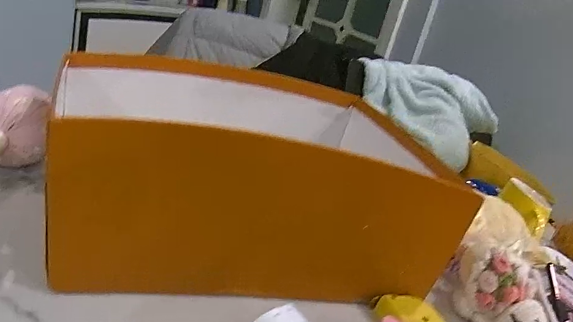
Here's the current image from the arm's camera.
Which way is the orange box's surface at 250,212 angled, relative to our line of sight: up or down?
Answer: Down
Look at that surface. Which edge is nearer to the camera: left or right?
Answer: The left edge
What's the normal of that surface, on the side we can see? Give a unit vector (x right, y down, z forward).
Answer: x=0.33, y=0.42, z=-0.85
